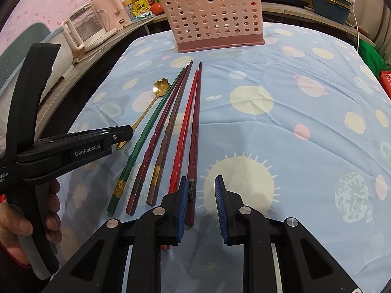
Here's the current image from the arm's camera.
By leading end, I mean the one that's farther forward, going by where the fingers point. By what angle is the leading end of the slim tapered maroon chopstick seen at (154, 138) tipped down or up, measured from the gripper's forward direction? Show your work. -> Ends: upper (188, 65); lower (129, 214)
Axis, lower to upper (right, down, forward): (0.21, -0.86, 0.47)
Fingers: (0.03, -0.27, 0.96)
Result: Up by 45°
